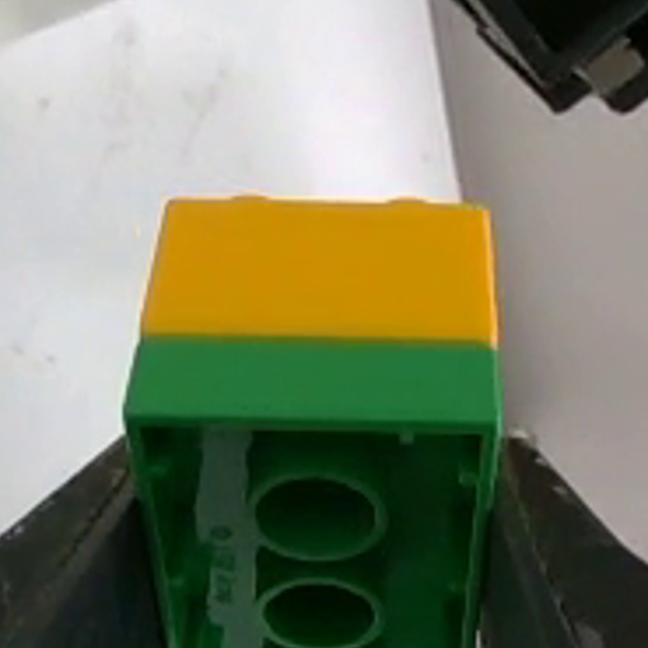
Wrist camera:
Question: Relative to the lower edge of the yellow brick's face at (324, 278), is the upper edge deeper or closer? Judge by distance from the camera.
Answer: Deeper

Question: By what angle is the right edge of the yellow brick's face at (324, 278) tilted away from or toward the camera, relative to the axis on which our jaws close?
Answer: Away by 2°

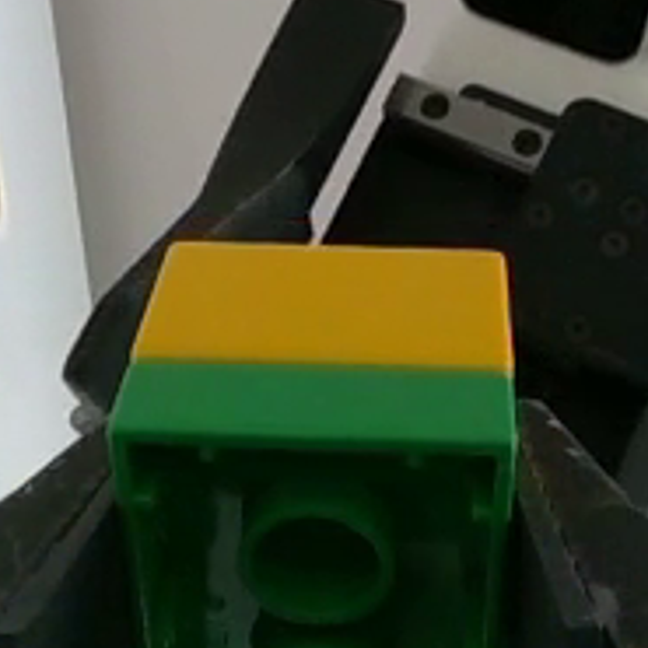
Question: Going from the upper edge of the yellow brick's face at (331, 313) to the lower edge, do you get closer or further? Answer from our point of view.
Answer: Closer

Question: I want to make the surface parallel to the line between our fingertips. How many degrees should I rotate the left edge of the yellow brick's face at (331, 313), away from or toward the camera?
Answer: Turn it away from the camera by 3°

